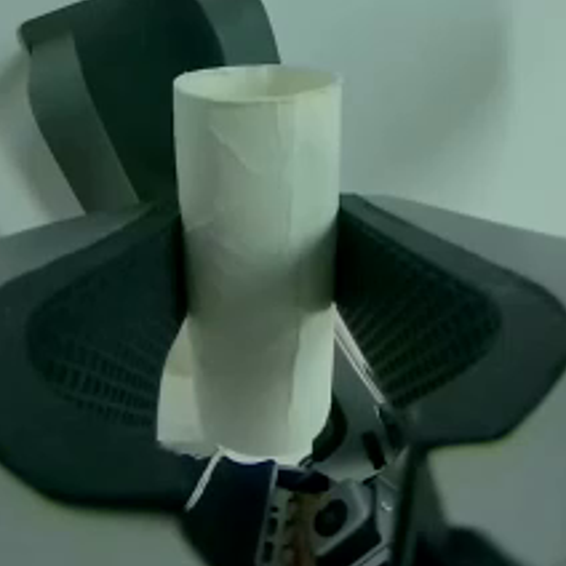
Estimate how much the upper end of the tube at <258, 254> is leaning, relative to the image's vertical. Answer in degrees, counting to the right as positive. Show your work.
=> Ends: upper <251, 66>; lower <265, 467>
Result: -2
